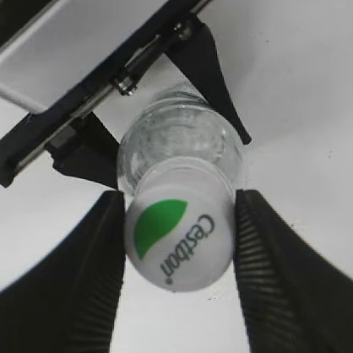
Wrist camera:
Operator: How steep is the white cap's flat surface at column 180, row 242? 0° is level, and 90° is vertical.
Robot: 10°.
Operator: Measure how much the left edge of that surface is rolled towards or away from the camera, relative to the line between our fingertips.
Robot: 9° away.
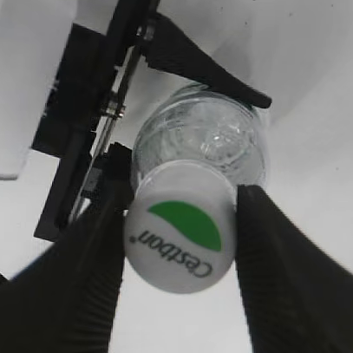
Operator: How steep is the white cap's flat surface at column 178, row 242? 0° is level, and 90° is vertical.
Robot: 7°.
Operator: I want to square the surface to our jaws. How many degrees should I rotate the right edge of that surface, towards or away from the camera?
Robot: Turn it 1° away from the camera.
